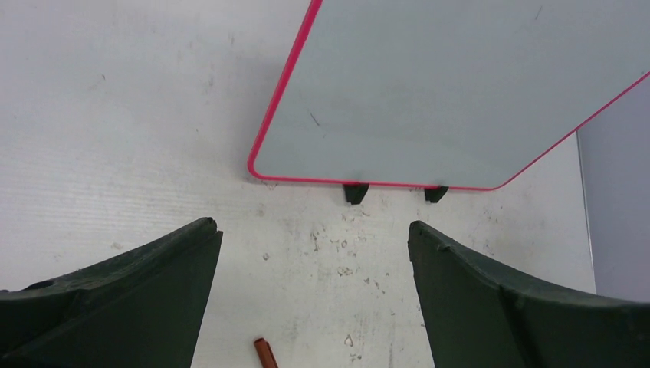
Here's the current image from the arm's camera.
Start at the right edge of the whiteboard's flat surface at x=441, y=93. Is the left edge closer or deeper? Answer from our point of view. closer
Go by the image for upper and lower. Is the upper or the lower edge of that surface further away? the lower edge
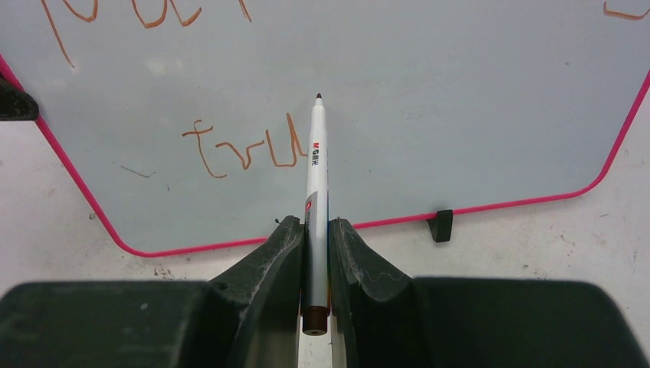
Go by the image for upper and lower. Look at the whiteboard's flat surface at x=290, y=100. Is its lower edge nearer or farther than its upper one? farther
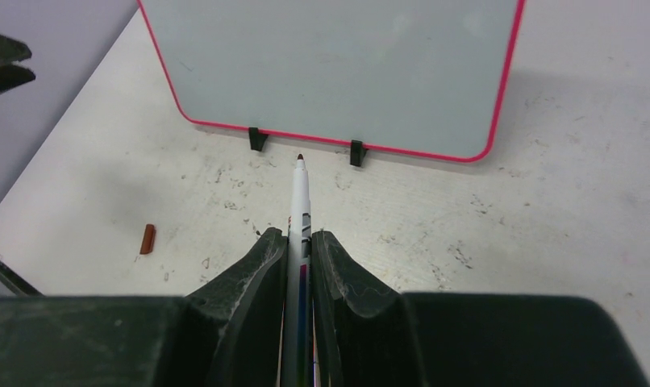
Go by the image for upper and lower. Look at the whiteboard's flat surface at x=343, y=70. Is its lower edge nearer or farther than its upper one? farther
